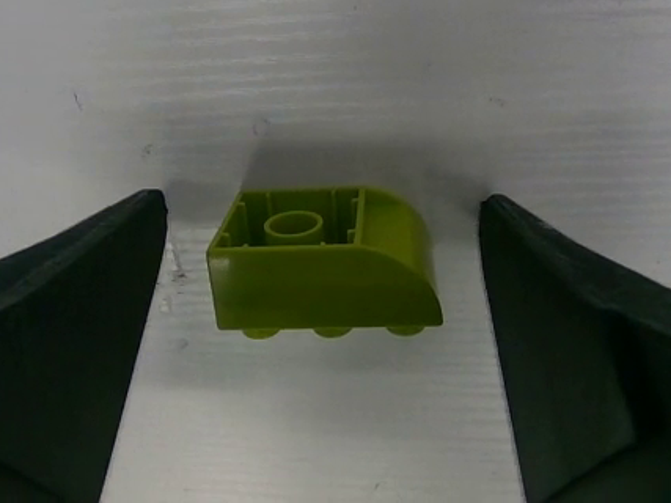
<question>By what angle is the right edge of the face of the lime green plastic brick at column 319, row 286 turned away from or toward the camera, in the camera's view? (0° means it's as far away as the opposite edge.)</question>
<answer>6 degrees toward</answer>
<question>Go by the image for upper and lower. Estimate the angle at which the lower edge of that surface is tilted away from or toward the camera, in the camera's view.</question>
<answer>30 degrees away</answer>
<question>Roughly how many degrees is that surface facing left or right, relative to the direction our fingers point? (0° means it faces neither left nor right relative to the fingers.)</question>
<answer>3 degrees left</answer>
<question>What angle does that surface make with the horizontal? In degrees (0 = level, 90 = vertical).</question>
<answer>1 degree</answer>
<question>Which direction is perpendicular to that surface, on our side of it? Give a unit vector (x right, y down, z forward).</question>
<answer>[-0.06, 0.46, -0.89]</answer>
